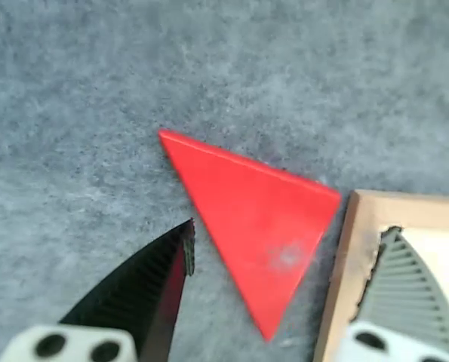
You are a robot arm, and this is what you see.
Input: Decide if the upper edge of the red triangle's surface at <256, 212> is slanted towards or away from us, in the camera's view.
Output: towards
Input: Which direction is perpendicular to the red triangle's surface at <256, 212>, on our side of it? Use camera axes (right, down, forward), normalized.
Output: x=0.05, y=0.28, z=-0.96
